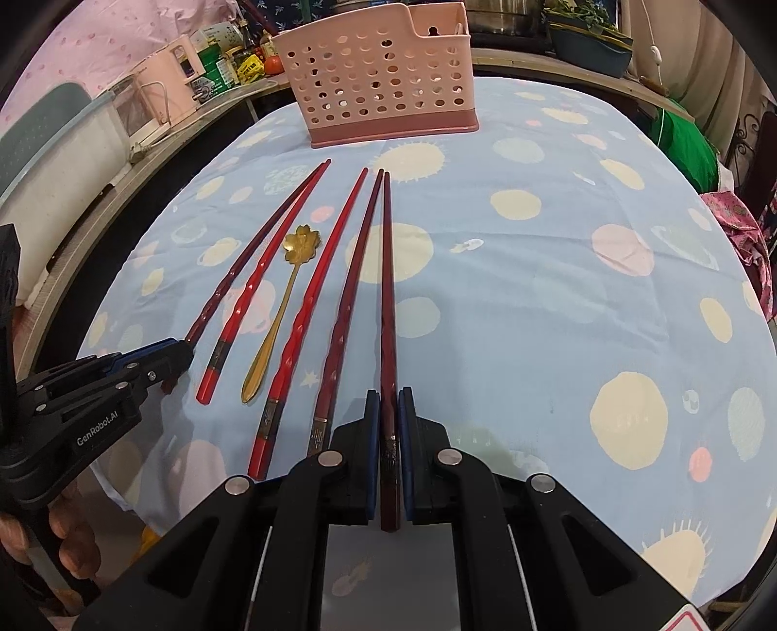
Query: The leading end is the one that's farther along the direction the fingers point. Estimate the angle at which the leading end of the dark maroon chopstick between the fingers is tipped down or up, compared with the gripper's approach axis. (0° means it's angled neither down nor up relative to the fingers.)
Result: 43 degrees up
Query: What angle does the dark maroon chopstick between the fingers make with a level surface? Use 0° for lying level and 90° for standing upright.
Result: 1 degree
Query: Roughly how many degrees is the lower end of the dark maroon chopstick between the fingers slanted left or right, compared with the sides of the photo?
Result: 1 degree right
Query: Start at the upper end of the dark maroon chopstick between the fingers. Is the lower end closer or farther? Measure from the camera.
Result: closer
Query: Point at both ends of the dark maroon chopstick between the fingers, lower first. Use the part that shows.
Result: (390, 531) and (387, 172)
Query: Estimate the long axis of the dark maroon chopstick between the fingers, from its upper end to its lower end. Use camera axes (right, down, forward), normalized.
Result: (0.01, 0.83, -0.56)
